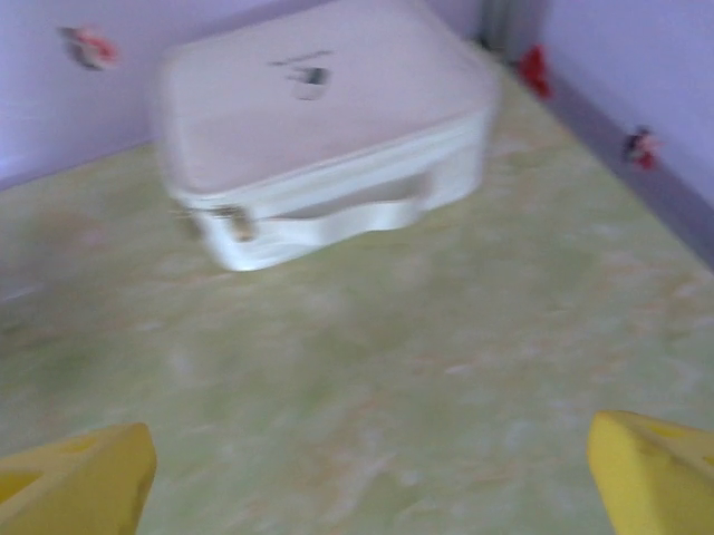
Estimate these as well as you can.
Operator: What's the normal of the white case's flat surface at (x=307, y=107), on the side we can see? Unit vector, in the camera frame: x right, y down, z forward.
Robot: [-0.10, -0.55, -0.83]
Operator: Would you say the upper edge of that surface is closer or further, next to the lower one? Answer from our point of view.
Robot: further
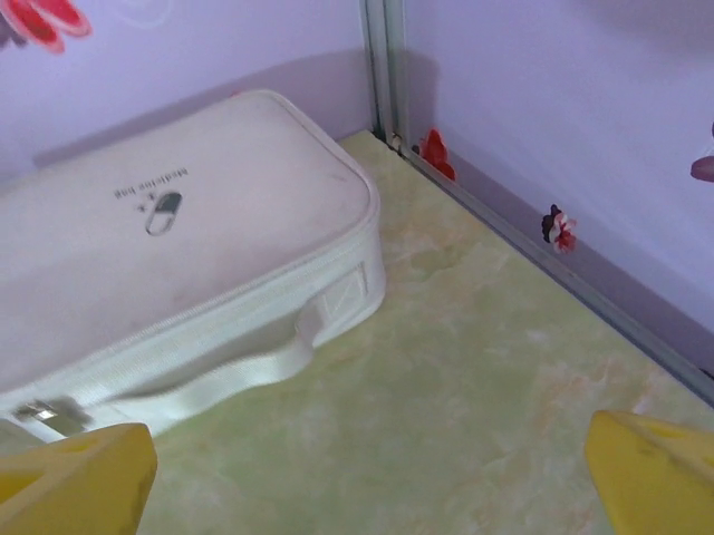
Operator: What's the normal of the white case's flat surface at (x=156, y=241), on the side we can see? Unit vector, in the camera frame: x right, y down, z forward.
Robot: [-0.13, -0.66, -0.74]
